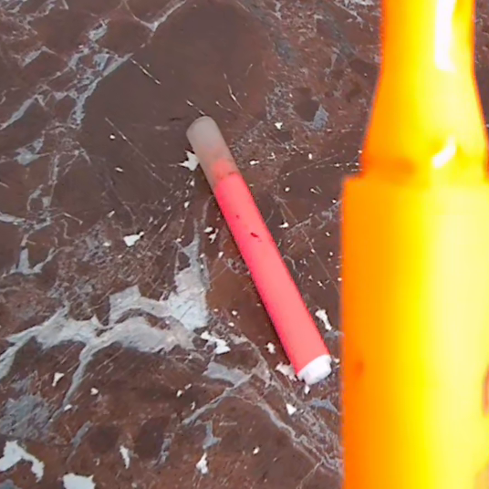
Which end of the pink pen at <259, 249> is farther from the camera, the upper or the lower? Upper.
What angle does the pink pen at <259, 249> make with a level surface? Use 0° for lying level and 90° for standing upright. 0°.
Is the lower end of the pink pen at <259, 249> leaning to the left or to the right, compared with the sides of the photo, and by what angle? Right by 25°.
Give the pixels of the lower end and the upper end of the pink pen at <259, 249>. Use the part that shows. <320, 379> and <196, 118>
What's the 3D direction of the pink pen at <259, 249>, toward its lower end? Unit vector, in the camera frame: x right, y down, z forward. (0.40, 0.81, -0.44)
